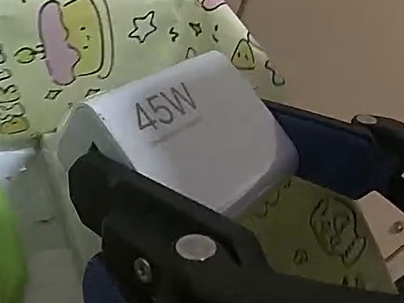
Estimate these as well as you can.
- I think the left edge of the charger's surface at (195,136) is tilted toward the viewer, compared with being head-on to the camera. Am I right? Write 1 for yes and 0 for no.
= 1
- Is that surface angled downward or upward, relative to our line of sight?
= up
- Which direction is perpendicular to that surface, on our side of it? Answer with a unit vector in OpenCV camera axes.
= x=0.53, y=-0.47, z=-0.71
